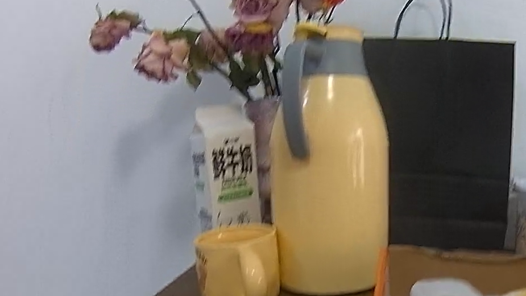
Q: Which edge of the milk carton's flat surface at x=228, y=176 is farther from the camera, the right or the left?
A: right
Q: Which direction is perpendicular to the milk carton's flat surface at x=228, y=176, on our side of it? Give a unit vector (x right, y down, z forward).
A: [0.41, -0.02, -0.91]
